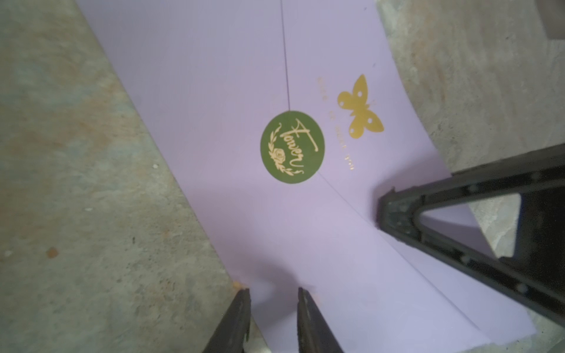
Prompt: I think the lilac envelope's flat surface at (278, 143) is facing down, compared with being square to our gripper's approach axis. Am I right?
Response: no

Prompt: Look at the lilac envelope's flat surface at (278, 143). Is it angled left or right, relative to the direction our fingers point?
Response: right

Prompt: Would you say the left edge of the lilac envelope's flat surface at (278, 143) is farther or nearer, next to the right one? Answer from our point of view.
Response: nearer

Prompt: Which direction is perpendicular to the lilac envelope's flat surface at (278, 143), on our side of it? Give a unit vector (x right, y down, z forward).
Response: [0.28, 0.01, -0.96]

